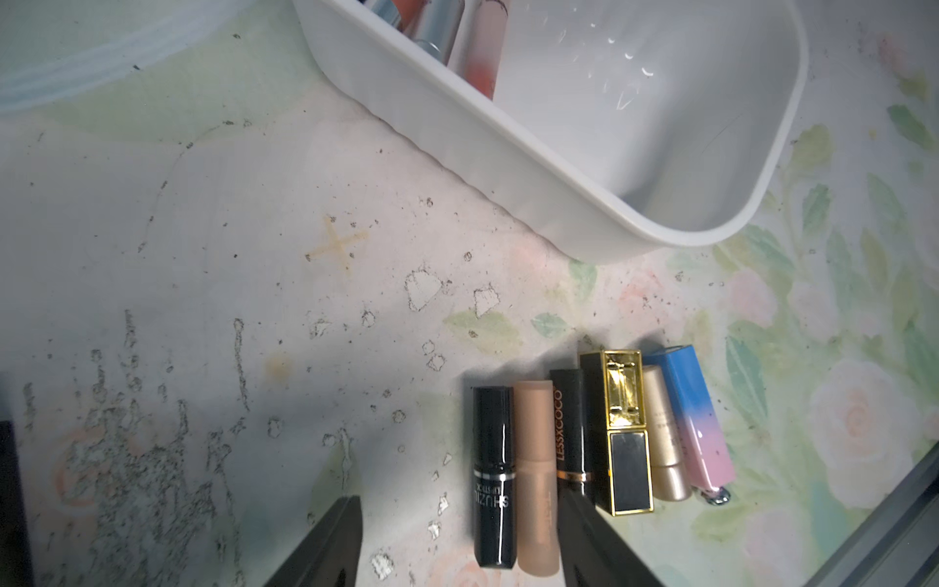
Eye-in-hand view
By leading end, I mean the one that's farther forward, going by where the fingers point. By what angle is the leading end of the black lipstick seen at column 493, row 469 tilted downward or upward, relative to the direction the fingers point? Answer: 55 deg upward
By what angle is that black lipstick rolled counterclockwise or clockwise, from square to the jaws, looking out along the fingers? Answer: 2 deg clockwise
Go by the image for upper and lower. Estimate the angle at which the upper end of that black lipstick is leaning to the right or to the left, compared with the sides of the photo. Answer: 1 deg to the right
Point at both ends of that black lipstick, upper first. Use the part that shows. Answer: column 494, row 386 and column 492, row 567
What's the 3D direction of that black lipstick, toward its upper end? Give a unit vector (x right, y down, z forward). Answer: [0.02, -0.98, 0.20]
